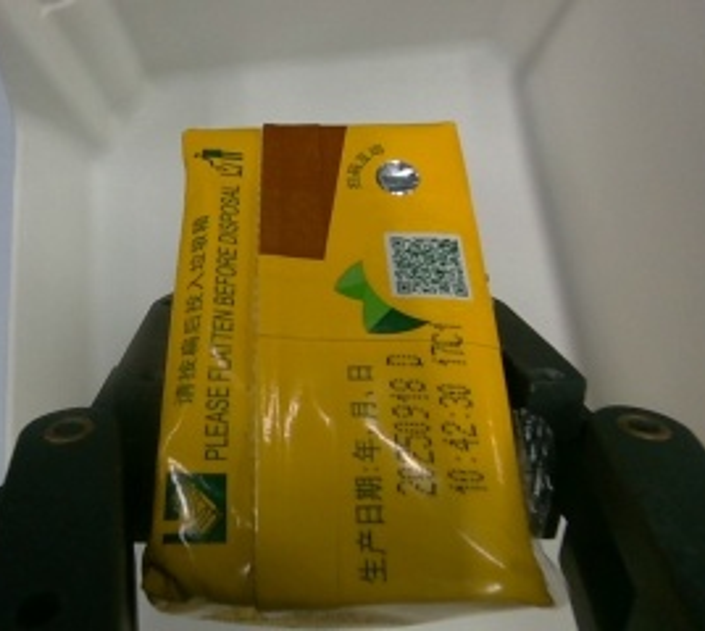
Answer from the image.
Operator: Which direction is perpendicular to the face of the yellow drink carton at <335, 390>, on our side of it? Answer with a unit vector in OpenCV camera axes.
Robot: (0.07, -0.39, -0.92)
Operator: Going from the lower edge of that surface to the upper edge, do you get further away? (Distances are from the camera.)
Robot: Yes
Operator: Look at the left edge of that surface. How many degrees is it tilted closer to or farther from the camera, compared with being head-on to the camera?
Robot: 3° closer
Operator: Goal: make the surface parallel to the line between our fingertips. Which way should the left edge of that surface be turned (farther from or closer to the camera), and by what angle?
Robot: Turn it 2° closer to the camera
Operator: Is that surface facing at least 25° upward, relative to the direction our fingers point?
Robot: Yes
